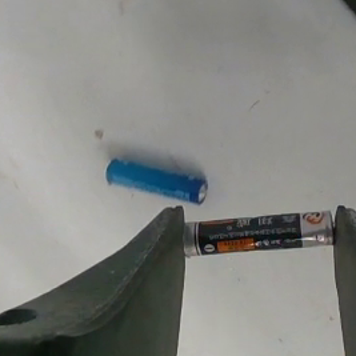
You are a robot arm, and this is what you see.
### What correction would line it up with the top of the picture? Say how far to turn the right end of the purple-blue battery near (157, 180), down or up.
Turn it 13 degrees up.

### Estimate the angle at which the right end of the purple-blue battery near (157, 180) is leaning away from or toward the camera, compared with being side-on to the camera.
29 degrees toward the camera.

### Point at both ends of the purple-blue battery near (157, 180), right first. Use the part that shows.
(206, 192) and (106, 169)

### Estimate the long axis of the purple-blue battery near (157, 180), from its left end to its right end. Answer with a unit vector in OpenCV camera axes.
(0.87, 0.20, -0.44)

